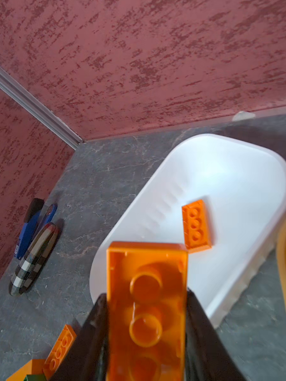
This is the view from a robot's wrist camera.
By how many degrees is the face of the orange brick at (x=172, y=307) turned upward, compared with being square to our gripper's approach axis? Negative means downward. 28
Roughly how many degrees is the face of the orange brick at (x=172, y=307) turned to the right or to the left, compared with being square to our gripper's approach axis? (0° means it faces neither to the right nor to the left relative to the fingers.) 5 degrees to the left
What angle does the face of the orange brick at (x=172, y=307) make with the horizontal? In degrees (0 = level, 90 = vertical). 49 degrees
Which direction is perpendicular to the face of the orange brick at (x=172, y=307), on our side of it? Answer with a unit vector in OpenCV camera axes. x=-0.05, y=0.00, z=-1.00
